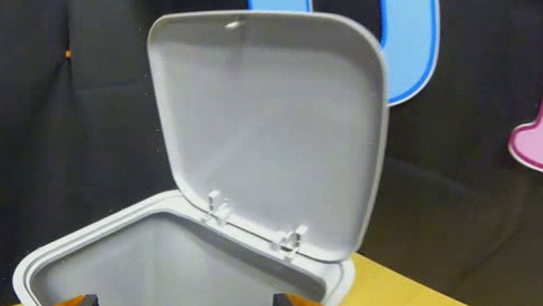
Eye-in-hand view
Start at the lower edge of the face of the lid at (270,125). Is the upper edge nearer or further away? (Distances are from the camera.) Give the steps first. Normal (right, down, forward): x=-0.54, y=0.40, z=-0.74
Result: nearer
